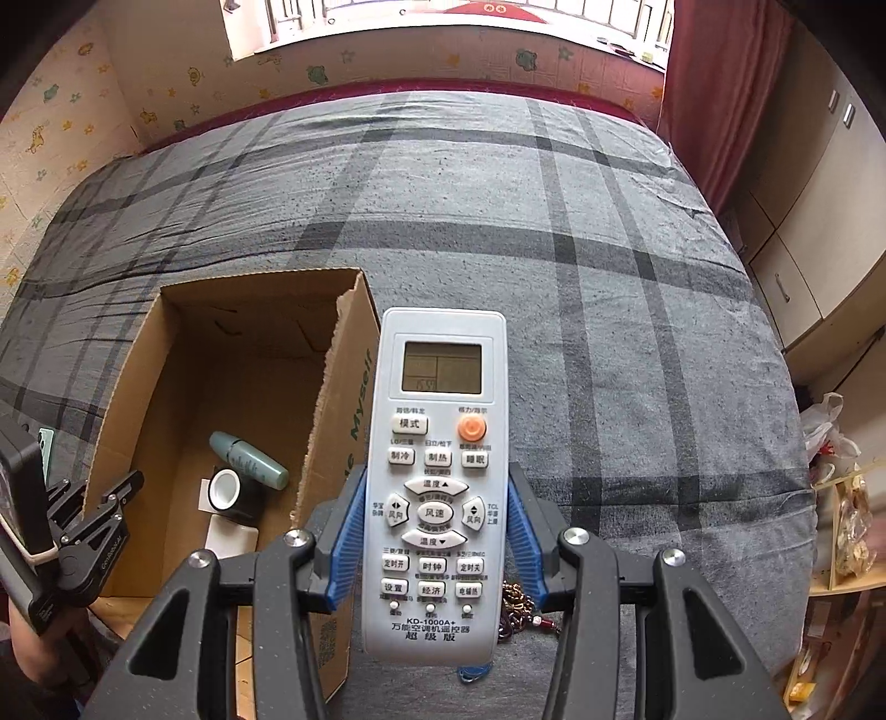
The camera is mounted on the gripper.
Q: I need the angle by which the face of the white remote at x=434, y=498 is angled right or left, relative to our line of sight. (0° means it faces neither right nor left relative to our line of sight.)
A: left by 1 degree
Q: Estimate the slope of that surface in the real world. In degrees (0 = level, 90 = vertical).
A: 8 degrees
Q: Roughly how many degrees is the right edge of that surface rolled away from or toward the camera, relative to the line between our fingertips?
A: toward the camera by 1 degree
